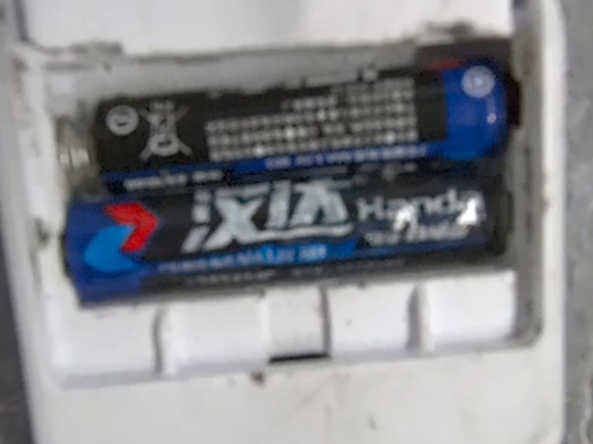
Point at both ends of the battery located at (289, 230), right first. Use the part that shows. (507, 201) and (65, 259)
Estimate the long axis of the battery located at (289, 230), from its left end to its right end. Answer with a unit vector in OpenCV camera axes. (0.99, -0.12, 0.03)
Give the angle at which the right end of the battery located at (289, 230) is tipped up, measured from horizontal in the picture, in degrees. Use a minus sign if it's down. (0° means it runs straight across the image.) 8
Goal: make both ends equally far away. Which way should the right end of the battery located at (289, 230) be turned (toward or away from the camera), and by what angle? turn it toward the camera by 1°
